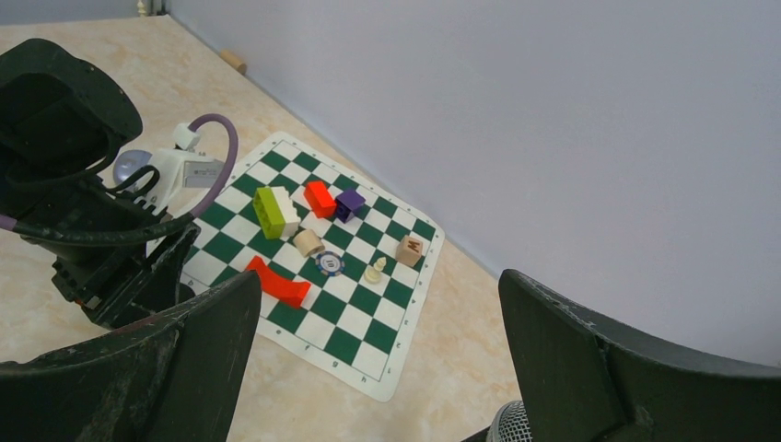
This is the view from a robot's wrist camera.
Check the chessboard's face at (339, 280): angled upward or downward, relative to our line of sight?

Up.

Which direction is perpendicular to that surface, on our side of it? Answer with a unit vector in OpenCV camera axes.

(0.40, -0.64, -0.66)

